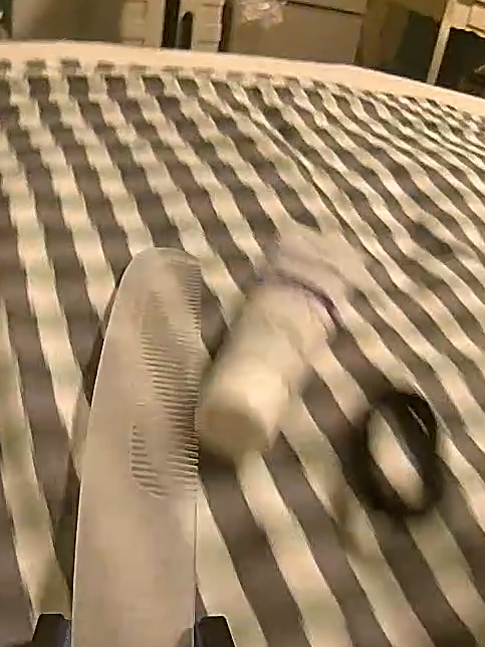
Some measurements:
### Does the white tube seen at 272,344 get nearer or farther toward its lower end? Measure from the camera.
Nearer

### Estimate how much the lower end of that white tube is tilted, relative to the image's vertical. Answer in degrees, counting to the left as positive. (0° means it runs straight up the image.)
26

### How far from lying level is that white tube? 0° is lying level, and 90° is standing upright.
2 degrees

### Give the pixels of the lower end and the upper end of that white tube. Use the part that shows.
217,454 and 325,234

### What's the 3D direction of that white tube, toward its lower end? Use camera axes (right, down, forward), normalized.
x=-0.31, y=0.54, z=-0.79

